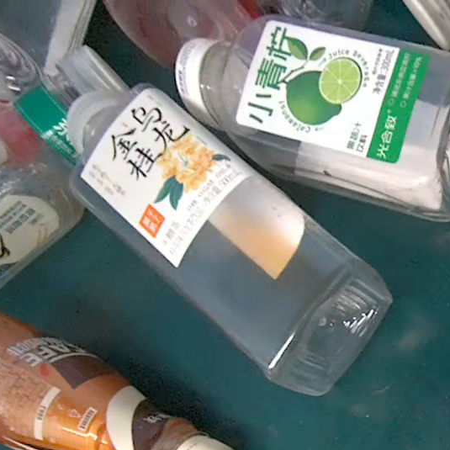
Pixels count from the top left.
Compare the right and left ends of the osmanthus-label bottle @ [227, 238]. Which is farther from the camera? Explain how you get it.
Ends: right [354, 360]; left [50, 69]
Axis, left to right (right, down, forward): (0.52, 0.49, -0.70)
Result: Left
